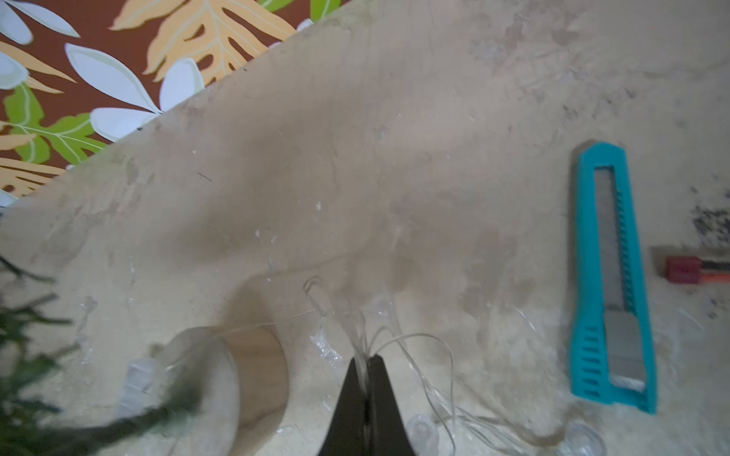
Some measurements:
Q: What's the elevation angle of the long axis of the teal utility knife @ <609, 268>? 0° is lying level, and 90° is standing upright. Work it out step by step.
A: Ends: lower <620, 408>; upper <598, 143>
Axis, upper to lower (right, down, forward): (-0.18, 0.94, -0.28)
Up: (-0.35, -0.27, -0.90)
Result: 3°
